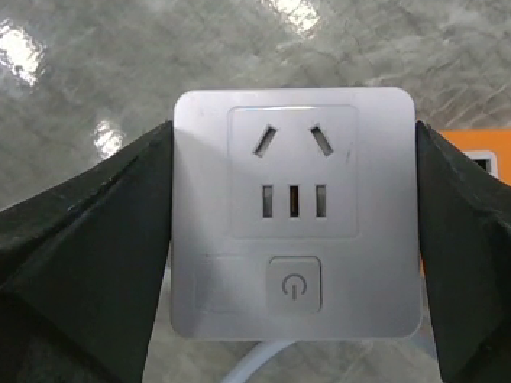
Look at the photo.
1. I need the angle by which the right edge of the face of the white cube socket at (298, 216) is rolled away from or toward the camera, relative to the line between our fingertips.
away from the camera by 1 degree
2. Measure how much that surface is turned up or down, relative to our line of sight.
down by 9 degrees
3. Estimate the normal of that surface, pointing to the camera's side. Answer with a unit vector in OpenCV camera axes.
x=-0.09, y=0.11, z=-0.99
